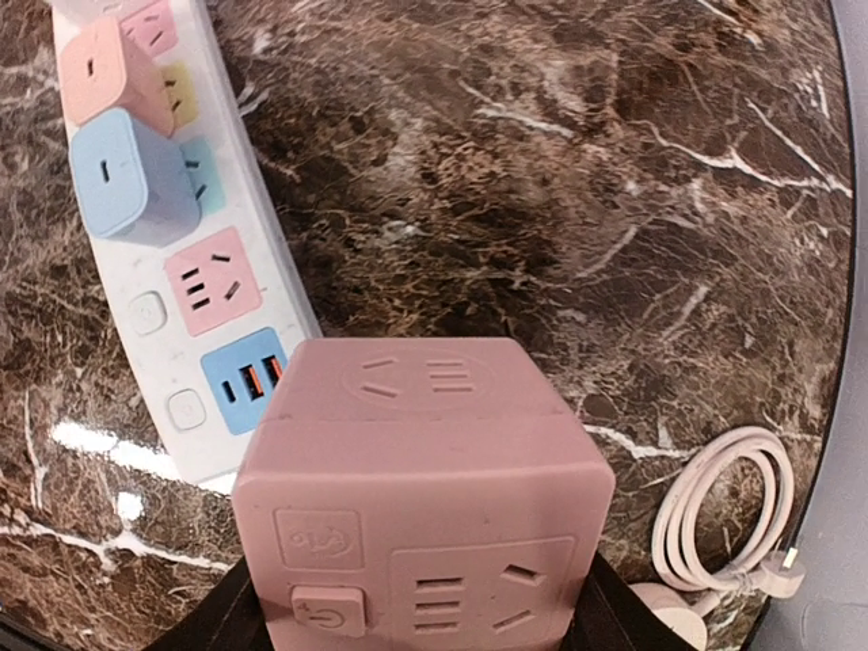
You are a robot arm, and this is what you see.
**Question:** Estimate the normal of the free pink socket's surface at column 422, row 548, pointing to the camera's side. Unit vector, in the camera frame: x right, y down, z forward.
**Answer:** [0.11, 0.26, -0.96]

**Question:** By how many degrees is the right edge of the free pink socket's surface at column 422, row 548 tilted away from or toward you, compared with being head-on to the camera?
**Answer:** 7° away from me

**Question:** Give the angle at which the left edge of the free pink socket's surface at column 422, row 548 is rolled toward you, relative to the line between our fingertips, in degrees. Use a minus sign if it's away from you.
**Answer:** 5

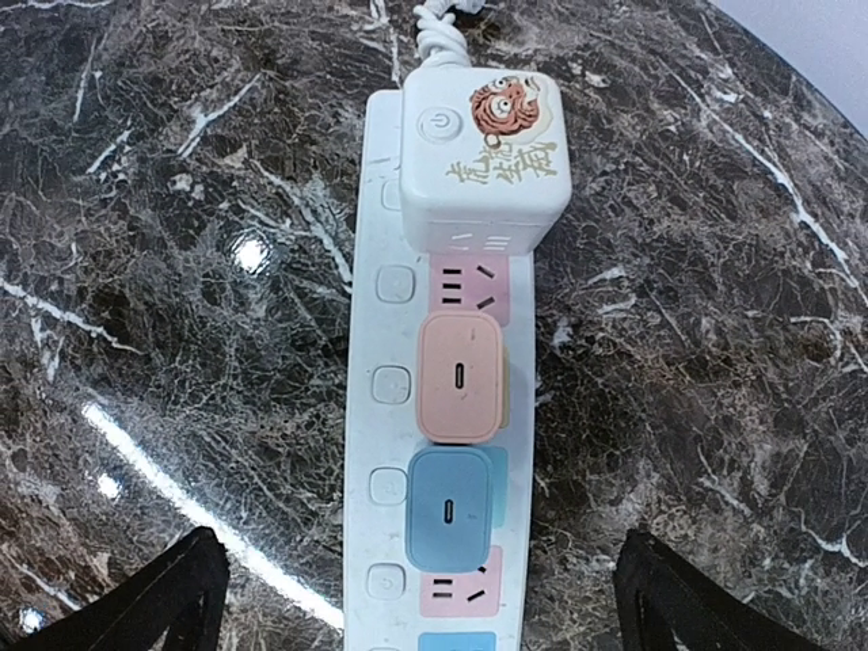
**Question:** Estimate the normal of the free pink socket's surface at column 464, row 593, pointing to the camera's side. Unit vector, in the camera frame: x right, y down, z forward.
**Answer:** [0.03, -0.18, -0.98]

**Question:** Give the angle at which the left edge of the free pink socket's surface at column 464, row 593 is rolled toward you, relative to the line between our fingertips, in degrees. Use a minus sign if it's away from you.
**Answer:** 1

